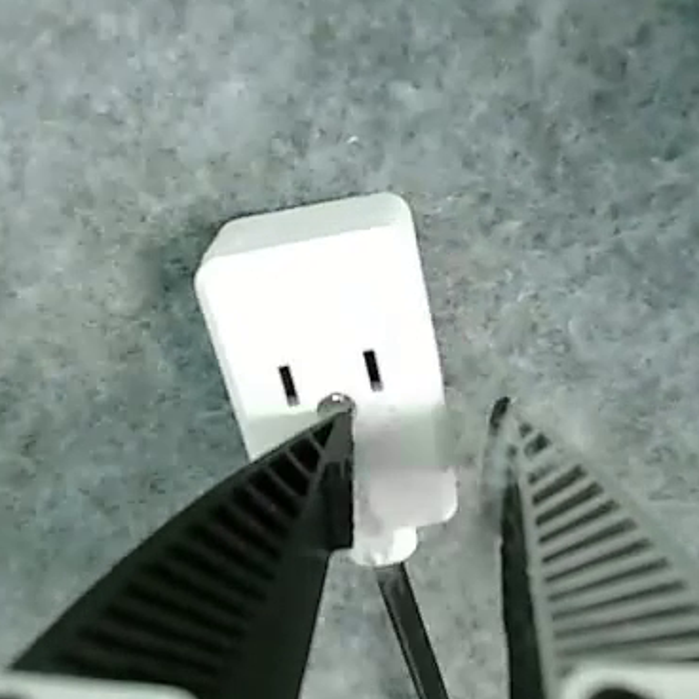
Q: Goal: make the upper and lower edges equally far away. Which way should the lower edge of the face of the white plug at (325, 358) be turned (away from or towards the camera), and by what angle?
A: turn it towards the camera by 30 degrees
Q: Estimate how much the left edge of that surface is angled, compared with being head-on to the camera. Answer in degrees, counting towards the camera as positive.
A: -4
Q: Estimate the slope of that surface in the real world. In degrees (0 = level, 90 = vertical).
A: 4 degrees
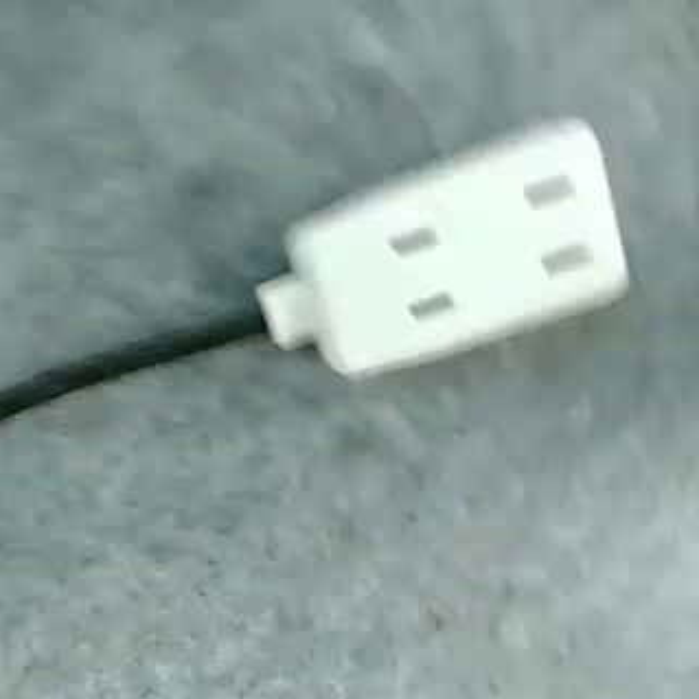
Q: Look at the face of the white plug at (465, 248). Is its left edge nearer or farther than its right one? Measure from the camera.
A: nearer
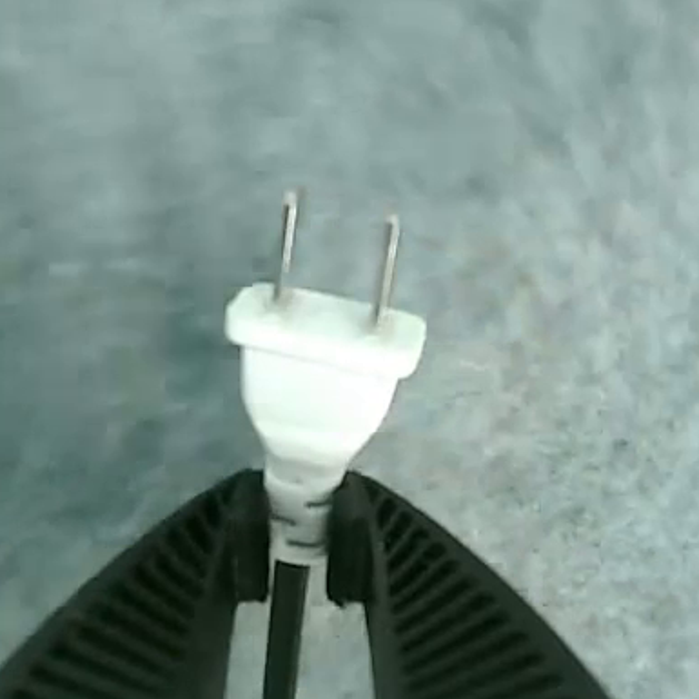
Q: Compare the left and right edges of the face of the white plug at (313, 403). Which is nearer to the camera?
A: the right edge
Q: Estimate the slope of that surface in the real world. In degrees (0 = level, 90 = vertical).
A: 17 degrees
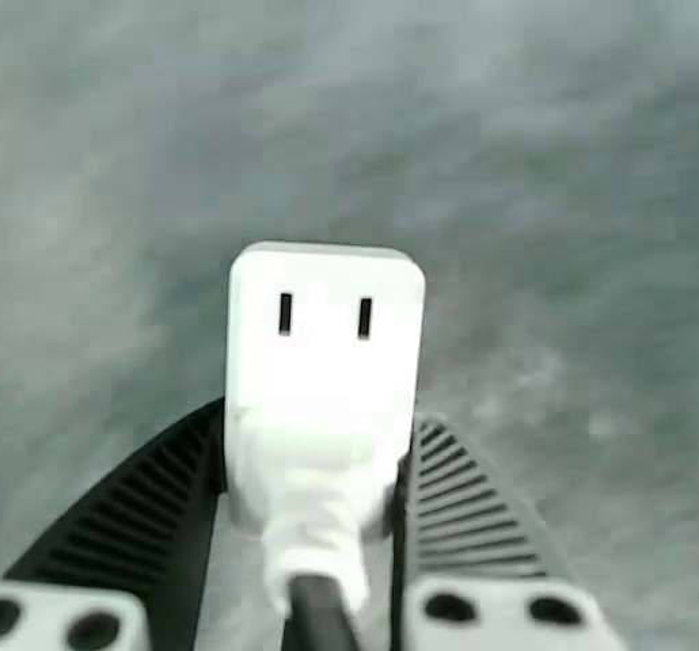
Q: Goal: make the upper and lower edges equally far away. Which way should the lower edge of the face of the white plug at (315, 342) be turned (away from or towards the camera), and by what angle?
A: turn it towards the camera by 13 degrees
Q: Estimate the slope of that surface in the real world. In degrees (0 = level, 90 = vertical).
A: 12 degrees
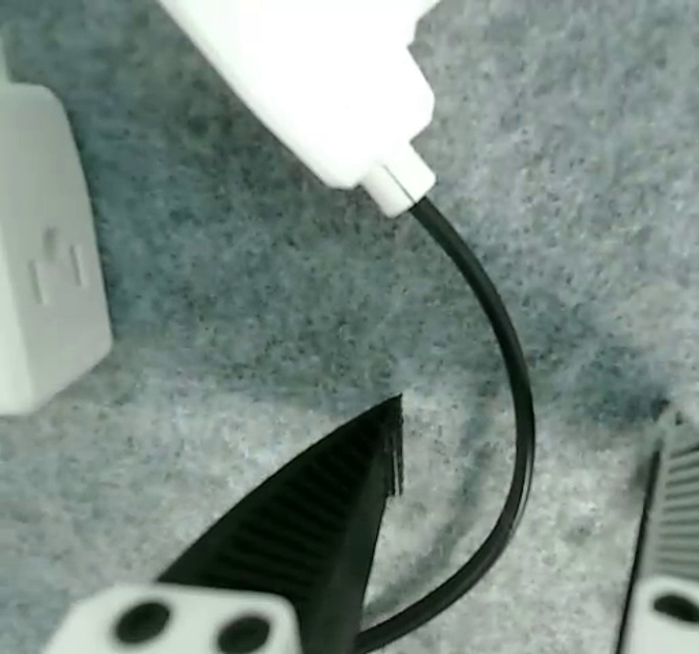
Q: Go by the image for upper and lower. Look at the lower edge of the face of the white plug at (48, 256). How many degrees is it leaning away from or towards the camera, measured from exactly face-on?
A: towards the camera by 3 degrees
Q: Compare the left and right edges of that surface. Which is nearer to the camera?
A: the left edge
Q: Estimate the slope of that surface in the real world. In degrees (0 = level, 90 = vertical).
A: 88 degrees
